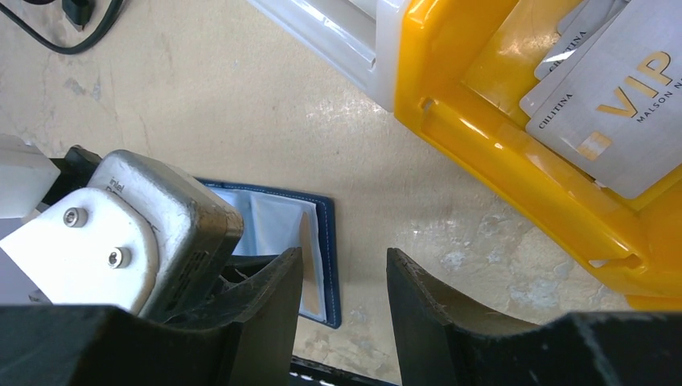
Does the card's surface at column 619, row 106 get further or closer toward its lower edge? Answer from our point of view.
further
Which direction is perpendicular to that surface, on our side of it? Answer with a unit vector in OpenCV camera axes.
[-0.57, 0.34, -0.75]
